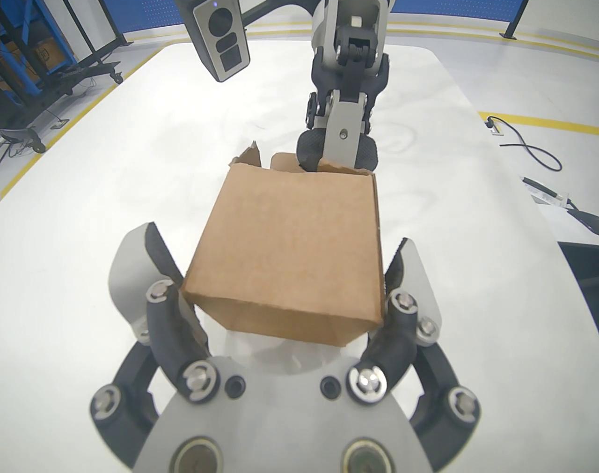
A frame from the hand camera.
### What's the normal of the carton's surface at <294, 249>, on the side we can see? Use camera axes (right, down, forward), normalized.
[0.05, -0.52, -0.85]

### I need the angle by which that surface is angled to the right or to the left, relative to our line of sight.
2 degrees right

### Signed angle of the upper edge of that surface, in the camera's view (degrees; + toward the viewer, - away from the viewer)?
-28

